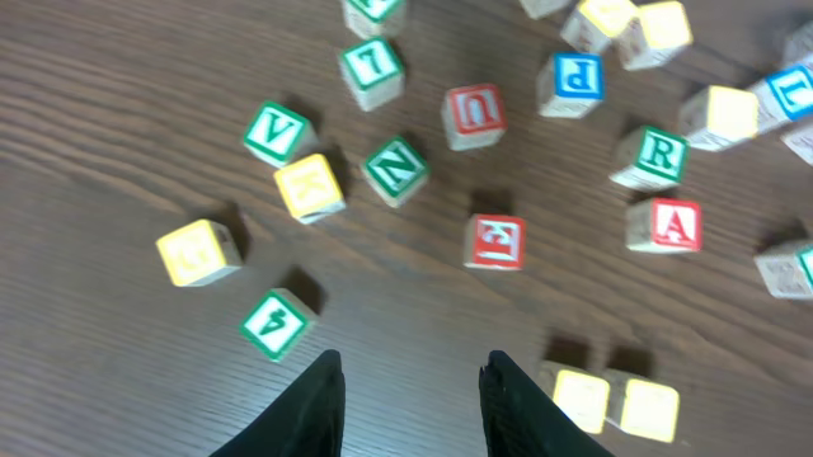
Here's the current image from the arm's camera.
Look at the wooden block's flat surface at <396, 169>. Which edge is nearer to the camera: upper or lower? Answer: The lower edge.
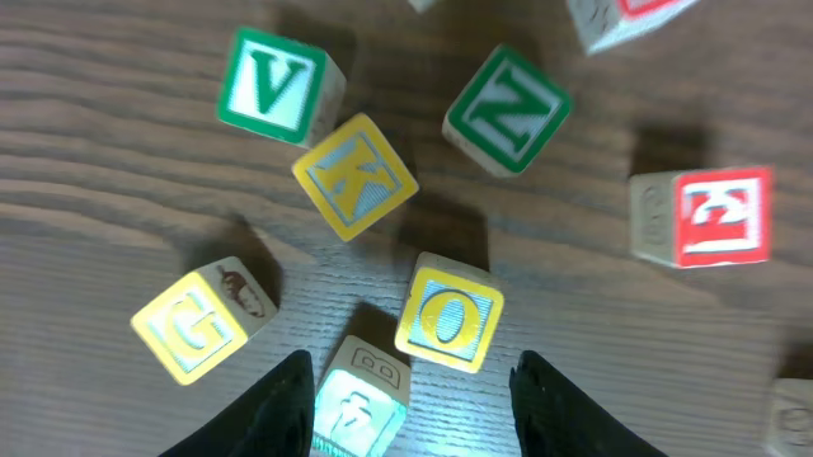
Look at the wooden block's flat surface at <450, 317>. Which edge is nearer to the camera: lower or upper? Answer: The upper edge.
